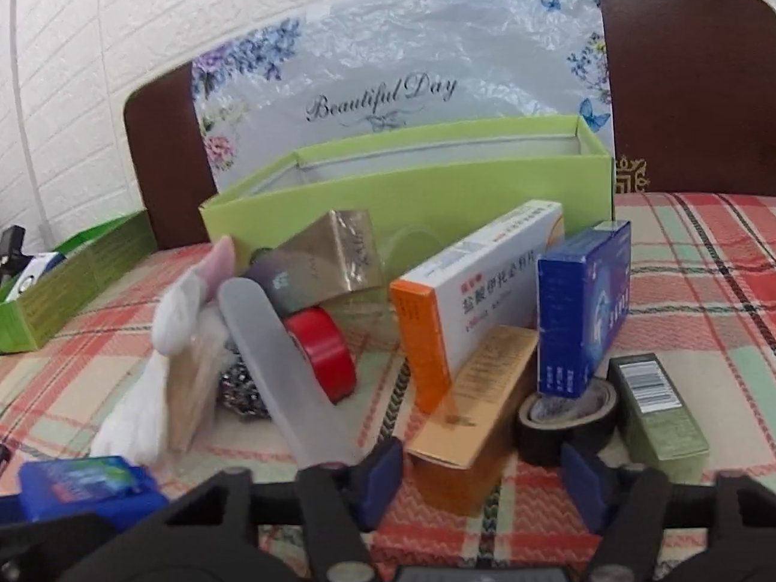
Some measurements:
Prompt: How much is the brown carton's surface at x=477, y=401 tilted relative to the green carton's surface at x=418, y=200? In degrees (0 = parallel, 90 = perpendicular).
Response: 88 deg

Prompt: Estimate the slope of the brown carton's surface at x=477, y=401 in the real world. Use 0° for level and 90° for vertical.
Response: 3 deg

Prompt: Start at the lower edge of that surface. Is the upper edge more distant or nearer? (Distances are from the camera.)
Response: More distant

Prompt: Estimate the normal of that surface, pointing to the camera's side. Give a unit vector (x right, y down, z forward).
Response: x=-0.18, y=-0.86, z=-0.48

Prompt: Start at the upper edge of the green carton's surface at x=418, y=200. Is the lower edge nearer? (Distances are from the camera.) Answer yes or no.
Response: No

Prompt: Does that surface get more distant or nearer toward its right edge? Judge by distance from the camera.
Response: Nearer

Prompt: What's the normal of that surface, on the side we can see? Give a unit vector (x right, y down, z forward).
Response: x=-0.27, y=0.49, z=-0.83

